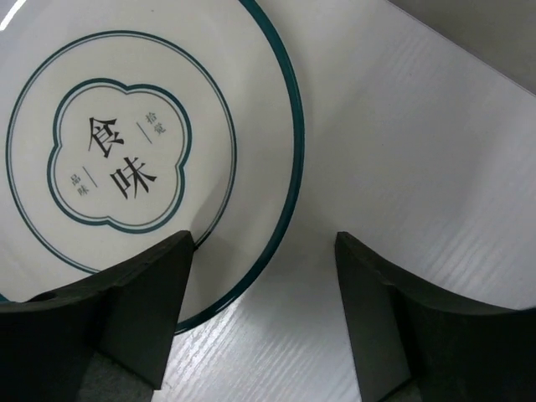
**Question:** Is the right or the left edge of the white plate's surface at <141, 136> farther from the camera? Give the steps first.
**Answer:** Normal (right, down, forward): x=-0.13, y=0.05, z=-0.99
Result: The left edge.

